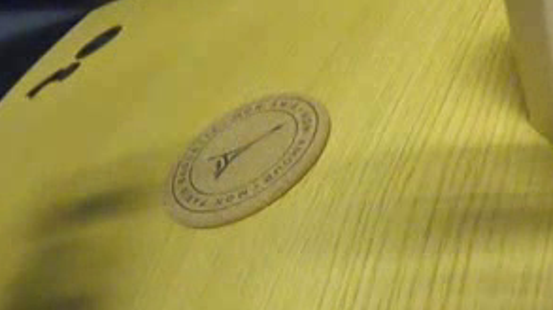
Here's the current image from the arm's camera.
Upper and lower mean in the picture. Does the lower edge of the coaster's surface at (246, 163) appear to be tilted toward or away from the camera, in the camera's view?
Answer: toward
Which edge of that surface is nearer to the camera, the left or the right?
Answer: right
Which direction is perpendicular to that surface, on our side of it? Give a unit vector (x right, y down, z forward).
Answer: (-0.46, -0.68, -0.57)
